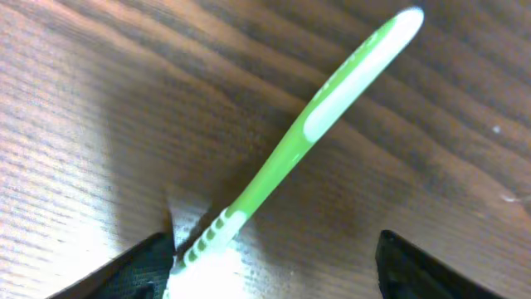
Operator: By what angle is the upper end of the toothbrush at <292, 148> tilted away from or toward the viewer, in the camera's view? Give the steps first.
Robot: Ends: upper <414, 4>; lower <179, 281>
Axis, lower to upper (right, down, forward): [0.63, -0.76, -0.16]
Result: 8 degrees toward the viewer
